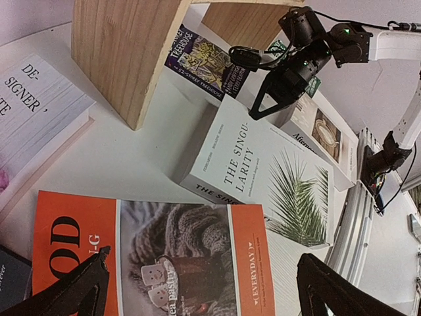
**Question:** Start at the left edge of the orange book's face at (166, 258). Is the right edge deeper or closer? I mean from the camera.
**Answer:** Deeper.

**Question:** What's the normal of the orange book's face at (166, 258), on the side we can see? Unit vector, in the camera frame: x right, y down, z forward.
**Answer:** x=0.43, y=-0.43, z=-0.79

